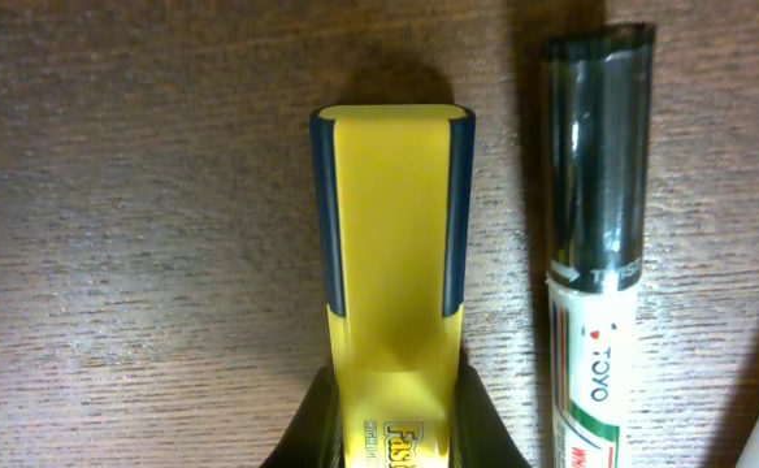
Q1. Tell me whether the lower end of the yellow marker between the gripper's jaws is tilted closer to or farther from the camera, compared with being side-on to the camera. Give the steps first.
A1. Ends: lower (x=402, y=467); upper (x=386, y=105)
Axis, upper to lower (right, down, forward): [0.05, 0.91, 0.41]
Result: Farther from the camera.

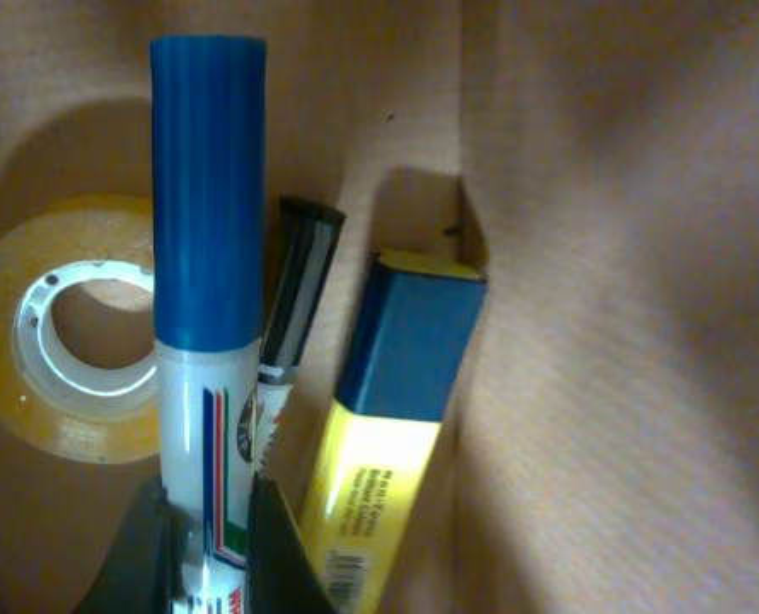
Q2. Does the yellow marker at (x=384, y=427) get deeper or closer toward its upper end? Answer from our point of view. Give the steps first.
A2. Ends: upper (x=433, y=257); lower (x=332, y=608)
Axis, lower to upper (right, down, forward): [0.22, -0.92, -0.33]
Result: Closer.

